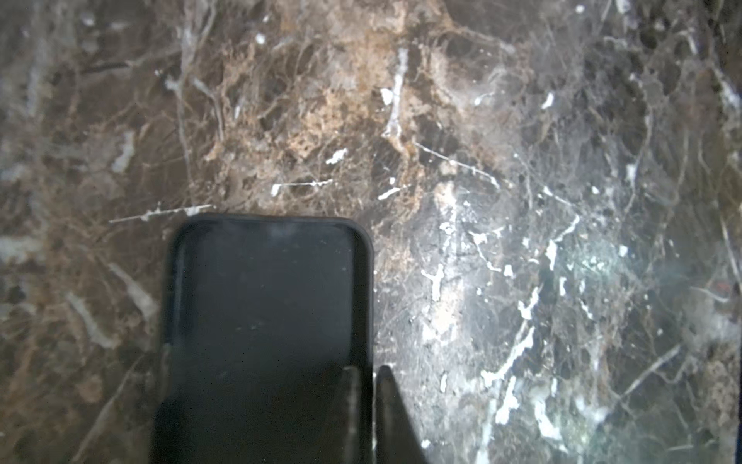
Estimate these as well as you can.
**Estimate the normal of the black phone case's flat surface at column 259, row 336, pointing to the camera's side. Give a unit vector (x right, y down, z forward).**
(0.16, -0.09, -0.98)

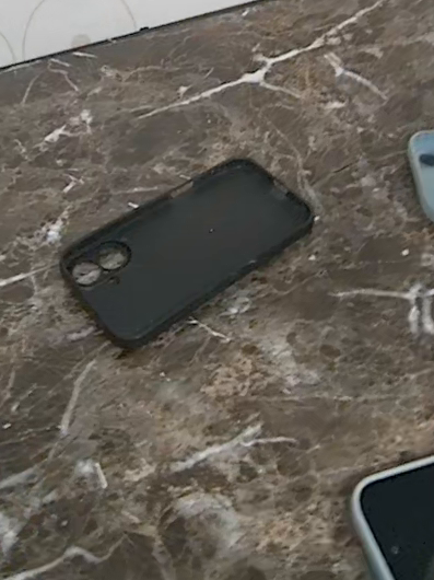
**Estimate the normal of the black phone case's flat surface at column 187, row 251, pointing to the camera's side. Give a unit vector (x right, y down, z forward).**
(0.03, -0.65, -0.76)

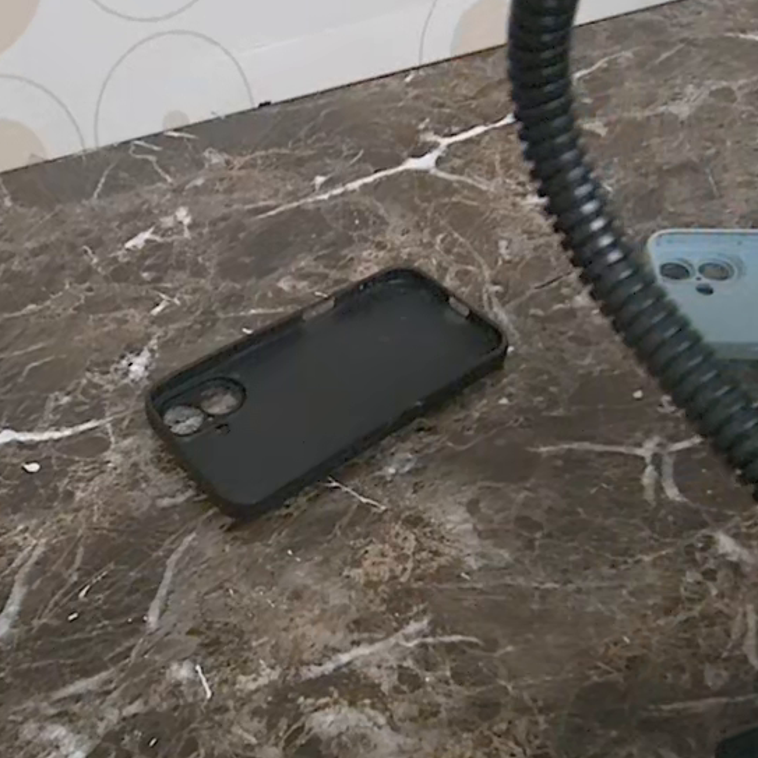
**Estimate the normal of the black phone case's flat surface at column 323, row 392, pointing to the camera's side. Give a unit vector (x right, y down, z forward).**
(0.06, -0.74, -0.67)

